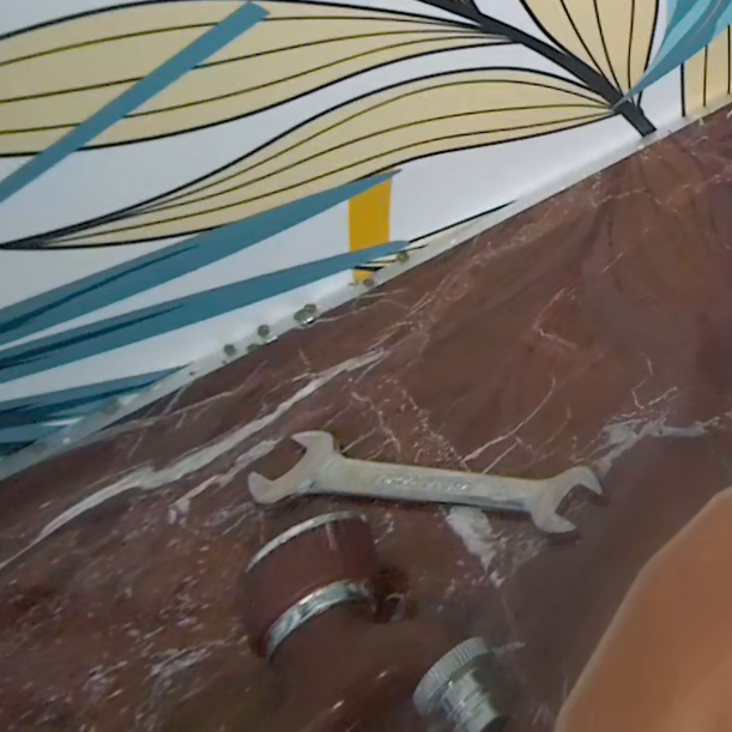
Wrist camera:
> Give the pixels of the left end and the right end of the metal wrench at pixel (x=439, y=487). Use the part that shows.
(x=255, y=462) and (x=597, y=508)
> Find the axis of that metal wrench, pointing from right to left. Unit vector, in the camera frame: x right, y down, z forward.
(-0.76, -0.20, 0.62)
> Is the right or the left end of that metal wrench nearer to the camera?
right
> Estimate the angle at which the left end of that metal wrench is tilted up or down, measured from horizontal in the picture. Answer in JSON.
{"direction": "up", "degrees": 8}
